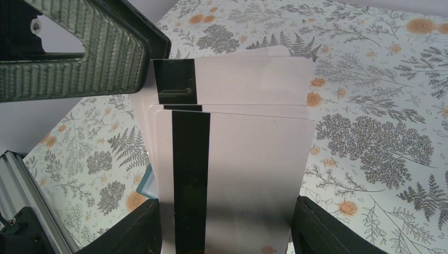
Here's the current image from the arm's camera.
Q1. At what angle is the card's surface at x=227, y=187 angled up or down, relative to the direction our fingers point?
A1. 5 deg up

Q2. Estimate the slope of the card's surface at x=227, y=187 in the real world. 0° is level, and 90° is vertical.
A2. 52 deg

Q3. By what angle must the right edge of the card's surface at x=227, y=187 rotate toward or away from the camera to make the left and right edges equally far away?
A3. Turn it 1 deg toward the camera

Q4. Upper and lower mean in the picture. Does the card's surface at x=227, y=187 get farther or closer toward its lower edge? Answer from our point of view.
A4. Farther

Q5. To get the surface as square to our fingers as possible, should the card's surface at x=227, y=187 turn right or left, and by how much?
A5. Turn it 2 deg left

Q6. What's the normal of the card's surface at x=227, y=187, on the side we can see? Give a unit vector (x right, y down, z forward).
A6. [0.00, 0.34, -0.94]

